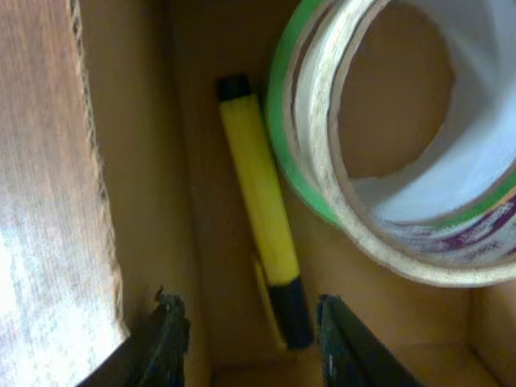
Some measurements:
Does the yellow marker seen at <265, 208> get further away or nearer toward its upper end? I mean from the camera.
Nearer.
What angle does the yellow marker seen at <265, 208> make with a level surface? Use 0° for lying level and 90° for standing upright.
0 degrees.
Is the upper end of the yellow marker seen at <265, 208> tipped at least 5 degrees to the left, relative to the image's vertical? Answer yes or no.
Yes.
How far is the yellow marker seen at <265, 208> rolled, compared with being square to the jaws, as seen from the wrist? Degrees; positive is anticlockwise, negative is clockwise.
14
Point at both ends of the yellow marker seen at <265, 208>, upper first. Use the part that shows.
<233, 76> and <298, 348>
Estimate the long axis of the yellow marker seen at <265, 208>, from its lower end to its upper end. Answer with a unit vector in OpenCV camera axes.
(-0.22, -0.93, -0.30)
